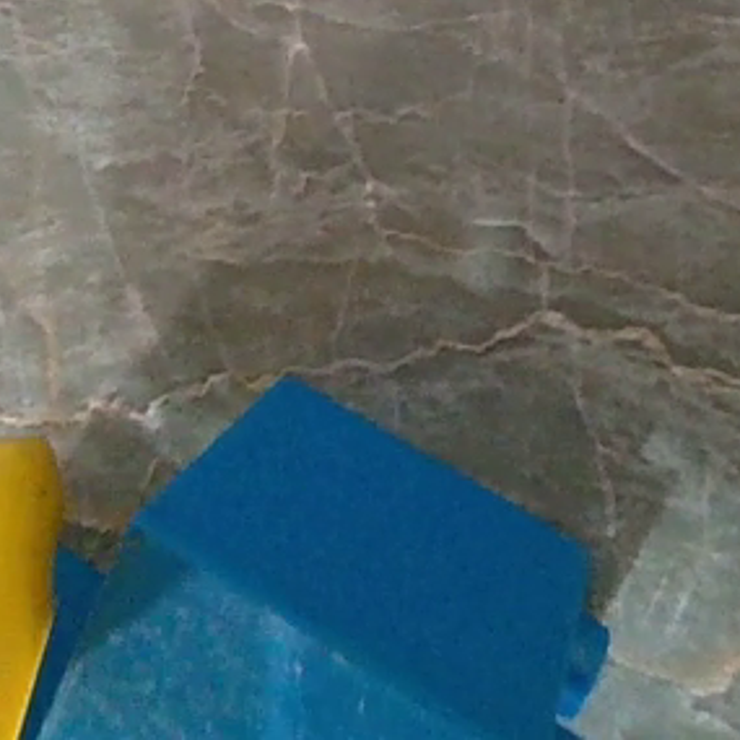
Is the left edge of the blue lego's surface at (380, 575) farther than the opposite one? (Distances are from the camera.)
nope
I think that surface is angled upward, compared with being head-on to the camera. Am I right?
yep
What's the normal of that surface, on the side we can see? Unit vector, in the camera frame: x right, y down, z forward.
[0.39, -0.78, -0.49]
